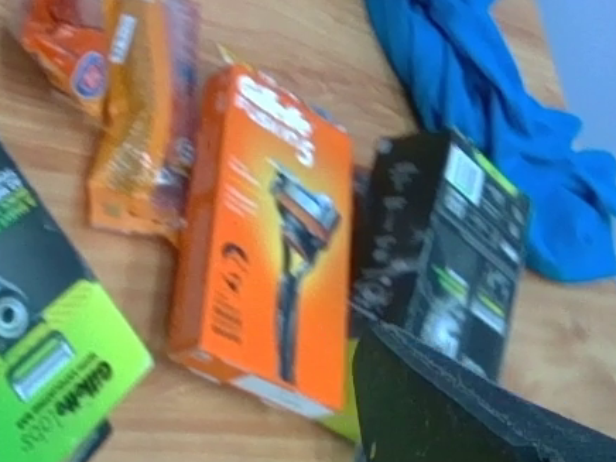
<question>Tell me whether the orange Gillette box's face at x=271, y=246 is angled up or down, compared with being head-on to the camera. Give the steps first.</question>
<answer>Normal (right, down, forward): x=0.73, y=-0.31, z=-0.60
Result: up</answer>
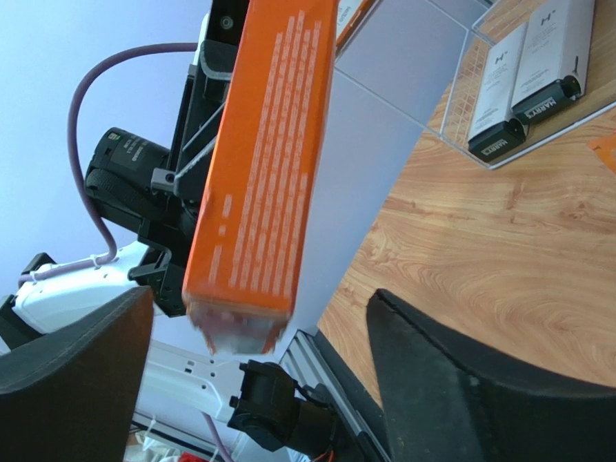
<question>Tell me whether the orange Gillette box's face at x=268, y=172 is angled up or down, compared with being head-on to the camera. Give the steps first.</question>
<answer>Normal (right, down, forward): x=0.10, y=-0.36, z=-0.93
Result: up</answer>
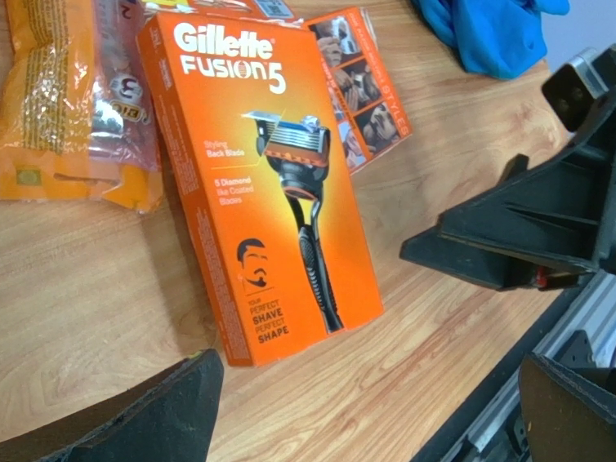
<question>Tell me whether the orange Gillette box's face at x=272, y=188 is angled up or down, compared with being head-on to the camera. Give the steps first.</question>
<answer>Normal (right, down, forward): x=0.62, y=-0.20, z=-0.76
Result: up</answer>
